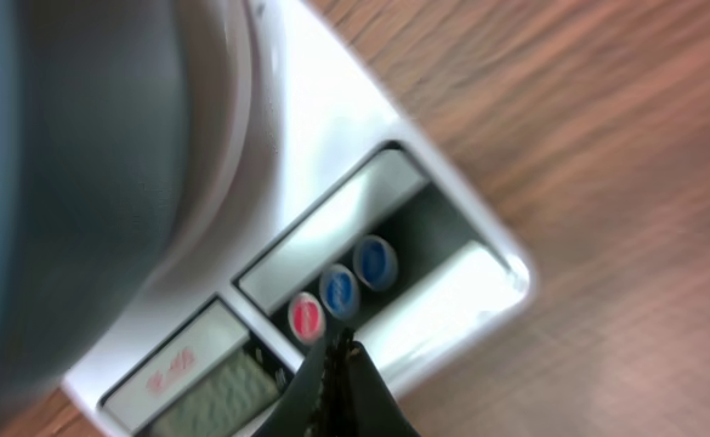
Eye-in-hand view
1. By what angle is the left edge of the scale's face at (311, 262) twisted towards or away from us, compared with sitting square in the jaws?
away by 7 degrees
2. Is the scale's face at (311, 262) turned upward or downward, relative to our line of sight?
down
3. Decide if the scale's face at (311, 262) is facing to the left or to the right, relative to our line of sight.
left
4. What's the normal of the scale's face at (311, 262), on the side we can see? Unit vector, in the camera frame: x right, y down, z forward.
[-0.10, 0.19, -0.98]
